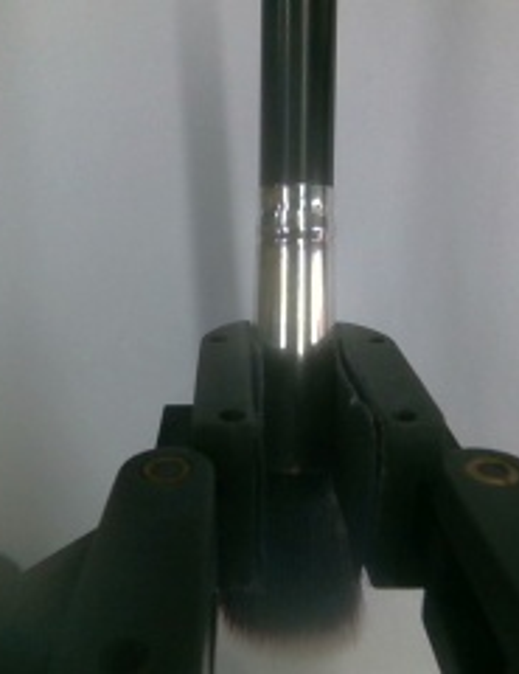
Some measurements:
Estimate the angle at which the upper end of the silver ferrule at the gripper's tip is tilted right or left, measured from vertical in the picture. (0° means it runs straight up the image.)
3° right
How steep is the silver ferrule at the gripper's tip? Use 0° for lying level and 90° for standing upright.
20°
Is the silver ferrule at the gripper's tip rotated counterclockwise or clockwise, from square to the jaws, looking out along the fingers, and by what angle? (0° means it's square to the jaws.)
2° clockwise
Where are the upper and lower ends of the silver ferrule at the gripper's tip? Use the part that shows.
(x=300, y=183) and (x=290, y=354)
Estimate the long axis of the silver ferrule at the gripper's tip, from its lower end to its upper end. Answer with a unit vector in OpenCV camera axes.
x=0.04, y=-0.97, z=-0.22
